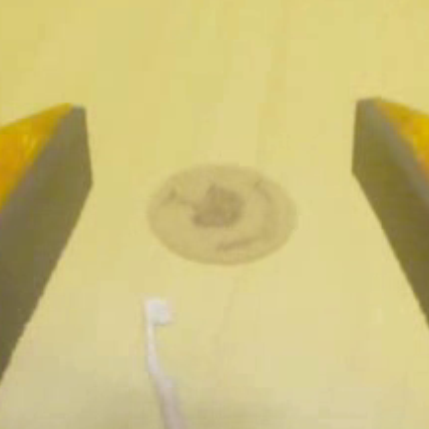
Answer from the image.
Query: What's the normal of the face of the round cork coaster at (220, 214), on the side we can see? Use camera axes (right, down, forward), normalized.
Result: x=0.08, y=-0.52, z=-0.85
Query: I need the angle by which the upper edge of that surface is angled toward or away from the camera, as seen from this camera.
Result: 32° away from the camera
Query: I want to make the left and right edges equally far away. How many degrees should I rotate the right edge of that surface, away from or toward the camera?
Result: turn it 6° toward the camera
